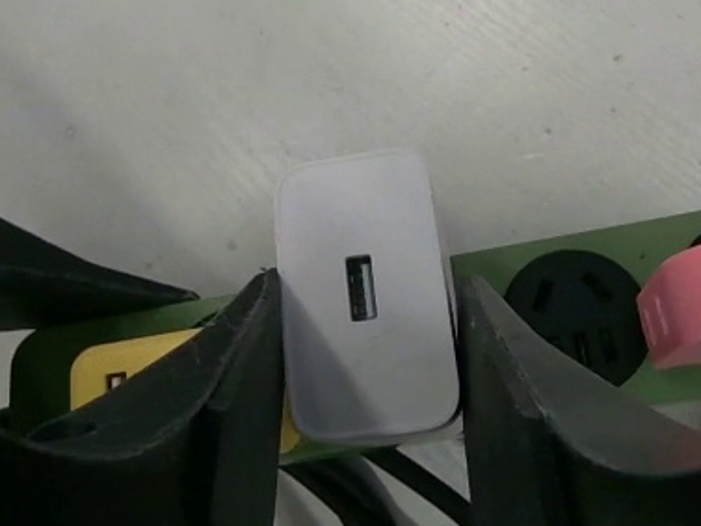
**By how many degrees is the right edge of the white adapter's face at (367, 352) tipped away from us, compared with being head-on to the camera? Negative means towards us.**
-5

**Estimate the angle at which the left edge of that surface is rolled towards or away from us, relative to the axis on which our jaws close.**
away from us by 4 degrees

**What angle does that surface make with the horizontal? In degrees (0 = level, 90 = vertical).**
18 degrees

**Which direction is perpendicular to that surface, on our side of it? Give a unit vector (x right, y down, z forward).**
[-0.11, -0.18, -0.98]

